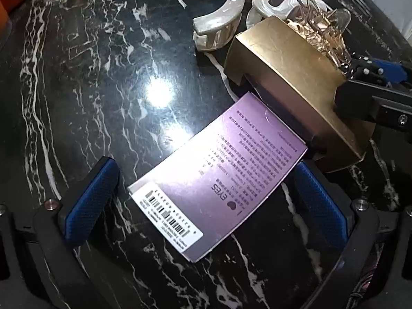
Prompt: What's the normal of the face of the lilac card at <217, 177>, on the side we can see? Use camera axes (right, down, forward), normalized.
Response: x=0.10, y=-0.24, z=-0.97

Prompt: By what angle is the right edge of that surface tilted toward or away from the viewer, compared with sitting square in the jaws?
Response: 5° away

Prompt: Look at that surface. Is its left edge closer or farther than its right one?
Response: closer

